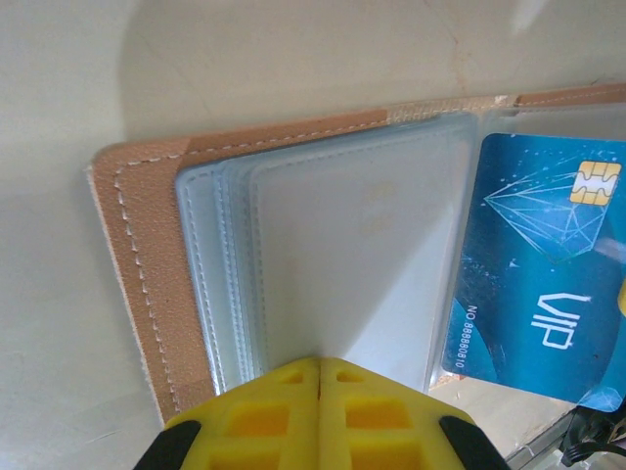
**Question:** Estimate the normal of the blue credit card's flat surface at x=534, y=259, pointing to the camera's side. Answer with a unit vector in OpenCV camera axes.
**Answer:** [-0.35, 0.35, -0.87]

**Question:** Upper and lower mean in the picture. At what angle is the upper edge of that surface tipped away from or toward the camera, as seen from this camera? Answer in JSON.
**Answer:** {"direction": "toward", "degrees": 24}

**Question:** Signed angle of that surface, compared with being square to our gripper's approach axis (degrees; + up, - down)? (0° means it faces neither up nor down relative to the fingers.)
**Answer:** 4

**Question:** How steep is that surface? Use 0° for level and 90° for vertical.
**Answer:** 50°

